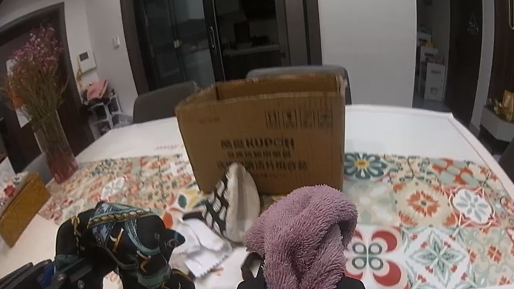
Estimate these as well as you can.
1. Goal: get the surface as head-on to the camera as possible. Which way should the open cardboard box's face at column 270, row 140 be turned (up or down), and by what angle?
turn it 27° up
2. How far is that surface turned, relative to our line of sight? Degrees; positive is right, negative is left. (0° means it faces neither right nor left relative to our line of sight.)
-16
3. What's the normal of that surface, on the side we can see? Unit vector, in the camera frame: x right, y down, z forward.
(-0.28, 0.46, -0.84)
